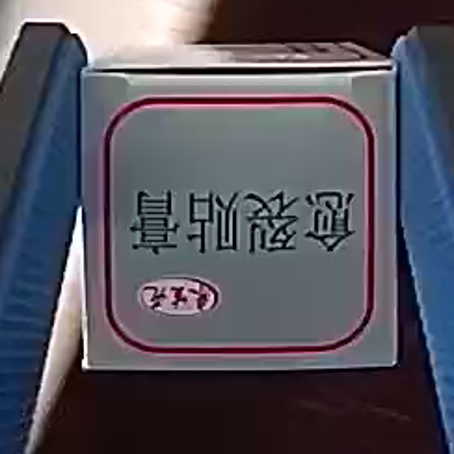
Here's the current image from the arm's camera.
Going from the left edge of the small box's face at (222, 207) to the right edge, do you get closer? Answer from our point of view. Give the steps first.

Normal (right, down, forward): x=-0.20, y=-0.06, z=-0.98
Result: Yes

